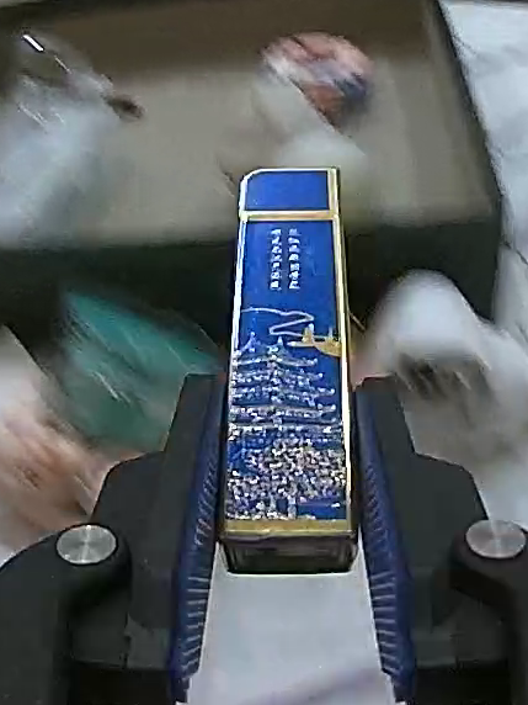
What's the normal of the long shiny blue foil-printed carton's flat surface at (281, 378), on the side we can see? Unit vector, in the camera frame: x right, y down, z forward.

(-0.05, -0.53, -0.85)

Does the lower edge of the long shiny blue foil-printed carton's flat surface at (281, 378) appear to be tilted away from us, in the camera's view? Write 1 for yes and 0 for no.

0

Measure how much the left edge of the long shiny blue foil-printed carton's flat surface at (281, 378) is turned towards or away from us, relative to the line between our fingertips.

away by 2 degrees

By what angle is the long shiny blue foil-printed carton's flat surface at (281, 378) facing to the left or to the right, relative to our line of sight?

left by 2 degrees

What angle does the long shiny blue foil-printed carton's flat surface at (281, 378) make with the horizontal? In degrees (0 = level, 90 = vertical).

9 degrees

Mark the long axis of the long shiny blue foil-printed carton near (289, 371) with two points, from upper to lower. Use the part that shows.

(295, 167) and (282, 573)

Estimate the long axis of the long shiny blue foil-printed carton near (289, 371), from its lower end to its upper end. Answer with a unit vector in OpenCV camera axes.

(0.05, -0.85, 0.53)

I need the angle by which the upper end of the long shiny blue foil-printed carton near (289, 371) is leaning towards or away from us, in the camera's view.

away by 33 degrees

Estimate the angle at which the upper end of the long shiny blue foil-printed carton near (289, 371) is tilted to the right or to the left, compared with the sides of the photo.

right by 2 degrees

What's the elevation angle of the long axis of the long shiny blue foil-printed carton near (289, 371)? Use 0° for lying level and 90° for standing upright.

7 degrees

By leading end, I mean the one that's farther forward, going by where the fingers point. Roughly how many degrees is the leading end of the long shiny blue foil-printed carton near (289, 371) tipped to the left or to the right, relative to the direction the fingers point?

right by 2 degrees

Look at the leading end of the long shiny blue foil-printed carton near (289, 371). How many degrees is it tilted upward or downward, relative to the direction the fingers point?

up by 33 degrees

